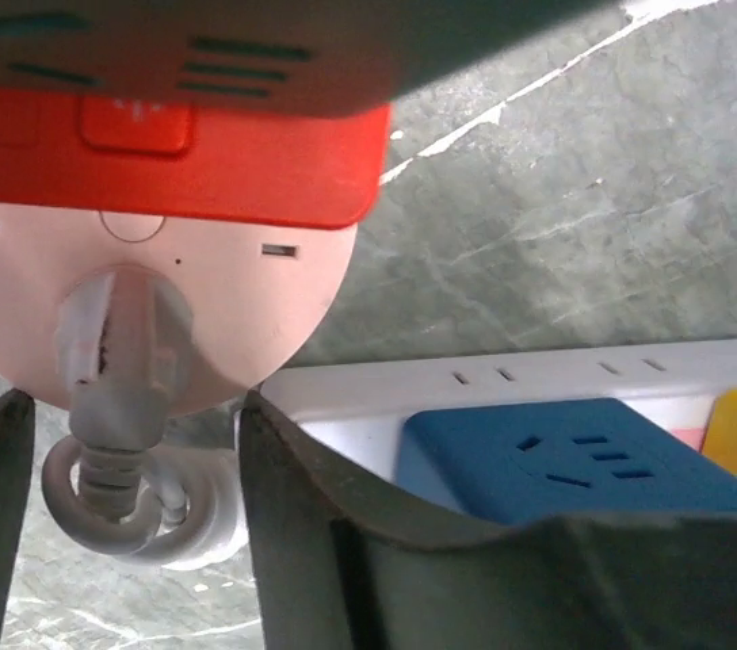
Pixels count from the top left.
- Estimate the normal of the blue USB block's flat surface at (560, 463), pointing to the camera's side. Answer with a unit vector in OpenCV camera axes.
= [0.04, -0.95, -0.32]
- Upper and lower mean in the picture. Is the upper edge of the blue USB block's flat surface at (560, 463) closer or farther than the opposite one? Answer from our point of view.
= Farther.
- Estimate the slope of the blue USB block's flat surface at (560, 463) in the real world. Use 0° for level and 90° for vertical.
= 86 degrees.
